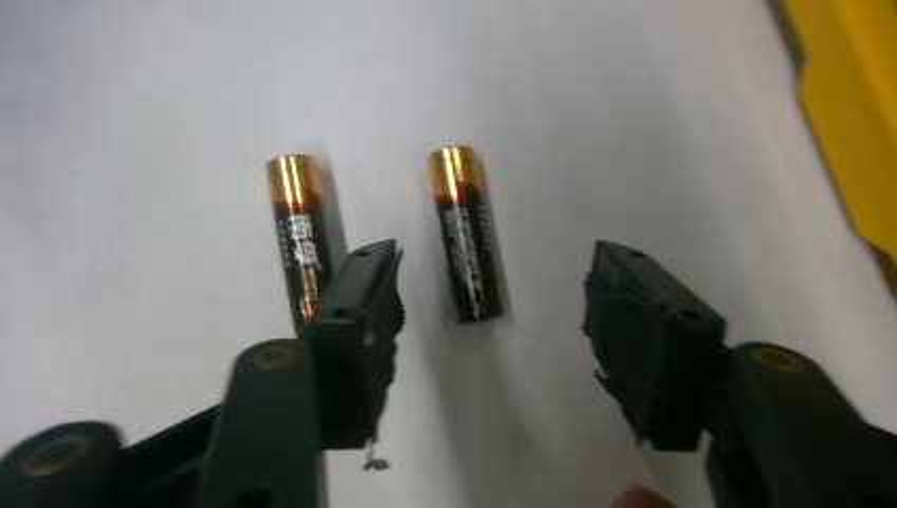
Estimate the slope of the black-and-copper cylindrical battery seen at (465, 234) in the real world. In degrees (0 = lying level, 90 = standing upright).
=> 2 degrees.
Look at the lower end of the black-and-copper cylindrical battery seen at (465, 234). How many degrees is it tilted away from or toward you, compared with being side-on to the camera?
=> Toward by 10 degrees.
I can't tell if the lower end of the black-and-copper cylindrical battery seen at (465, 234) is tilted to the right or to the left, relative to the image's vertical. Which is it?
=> Right.
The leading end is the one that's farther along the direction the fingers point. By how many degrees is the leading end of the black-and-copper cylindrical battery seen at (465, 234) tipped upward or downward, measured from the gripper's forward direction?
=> Up by 65 degrees.
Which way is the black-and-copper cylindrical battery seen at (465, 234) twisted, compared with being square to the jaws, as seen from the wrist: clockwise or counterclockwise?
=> CCW.
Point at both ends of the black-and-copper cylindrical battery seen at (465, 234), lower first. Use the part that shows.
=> (480, 320) and (450, 146)
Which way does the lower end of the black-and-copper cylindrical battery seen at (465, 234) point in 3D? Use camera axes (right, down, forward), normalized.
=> (0.17, 0.98, -0.12)
